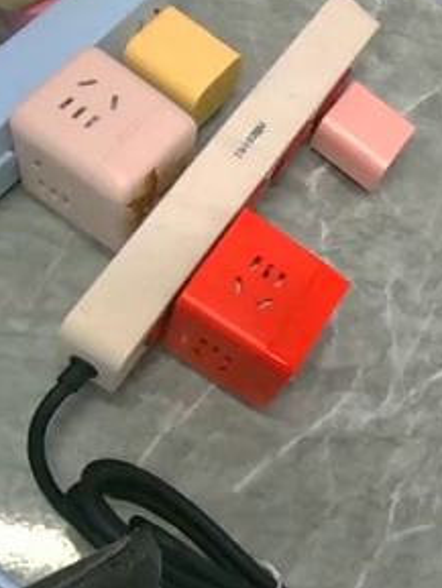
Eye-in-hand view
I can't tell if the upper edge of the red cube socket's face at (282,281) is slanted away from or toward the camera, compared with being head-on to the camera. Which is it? away from the camera
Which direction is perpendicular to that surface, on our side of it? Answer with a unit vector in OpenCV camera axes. [0.20, -0.38, -0.90]
